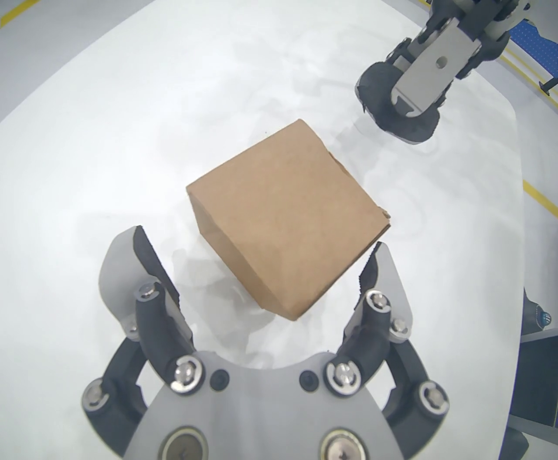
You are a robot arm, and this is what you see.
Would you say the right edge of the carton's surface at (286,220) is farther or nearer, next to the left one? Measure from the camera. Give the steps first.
Normal (right, down, forward): x=0.27, y=-0.28, z=-0.92
Result: farther
